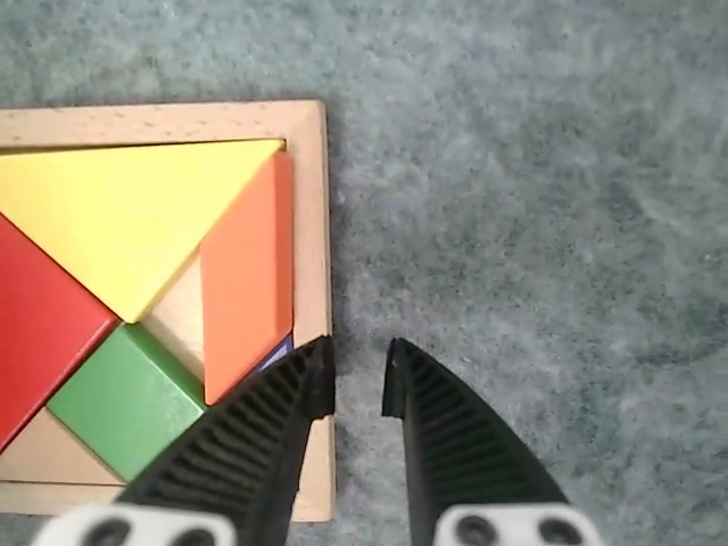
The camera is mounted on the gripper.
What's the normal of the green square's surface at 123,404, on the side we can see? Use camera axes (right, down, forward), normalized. [-0.08, 0.14, -0.99]
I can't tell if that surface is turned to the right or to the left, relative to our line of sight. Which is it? To the left.
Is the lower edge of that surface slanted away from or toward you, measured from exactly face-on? Away from me.
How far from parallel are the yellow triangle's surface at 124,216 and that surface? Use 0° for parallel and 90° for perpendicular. 2 degrees.
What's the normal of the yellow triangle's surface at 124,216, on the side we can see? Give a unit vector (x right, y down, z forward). [-0.05, 0.16, -0.99]
